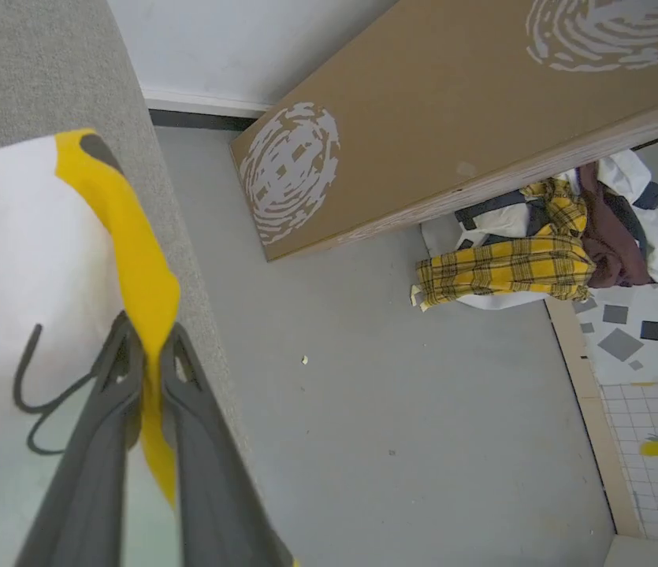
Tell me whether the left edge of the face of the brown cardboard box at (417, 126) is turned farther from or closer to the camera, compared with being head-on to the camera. Farther.
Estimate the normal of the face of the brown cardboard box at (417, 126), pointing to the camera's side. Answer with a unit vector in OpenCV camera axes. x=-0.52, y=0.21, z=-0.83
